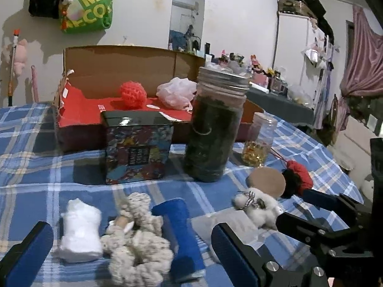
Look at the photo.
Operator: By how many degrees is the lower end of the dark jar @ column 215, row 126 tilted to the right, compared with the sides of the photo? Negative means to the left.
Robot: -12
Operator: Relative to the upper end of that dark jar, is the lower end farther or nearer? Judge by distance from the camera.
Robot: Farther
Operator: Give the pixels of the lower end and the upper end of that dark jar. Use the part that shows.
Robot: column 201, row 182 and column 225, row 69
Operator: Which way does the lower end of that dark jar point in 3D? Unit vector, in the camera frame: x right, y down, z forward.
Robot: (-0.19, 0.90, 0.39)
